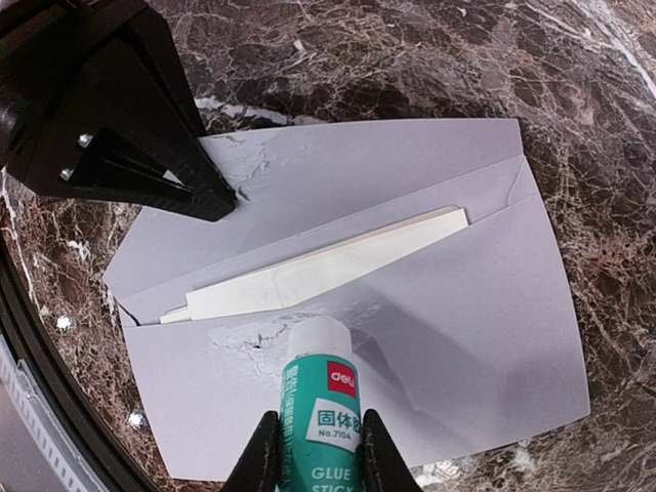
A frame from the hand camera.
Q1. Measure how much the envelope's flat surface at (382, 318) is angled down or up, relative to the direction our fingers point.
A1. Up by 26 degrees.

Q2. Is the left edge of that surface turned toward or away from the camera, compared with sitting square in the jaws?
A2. Away from the camera.

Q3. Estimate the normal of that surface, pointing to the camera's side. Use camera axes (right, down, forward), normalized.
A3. [-0.26, -0.01, -0.97]

